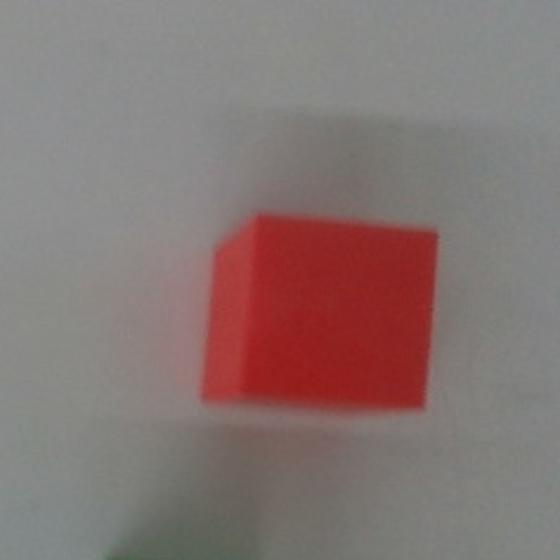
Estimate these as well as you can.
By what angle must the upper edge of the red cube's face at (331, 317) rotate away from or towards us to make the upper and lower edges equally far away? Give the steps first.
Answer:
Normal (right, down, forward): x=0.23, y=-0.17, z=-0.96
Result: Turn it towards us by 8 degrees
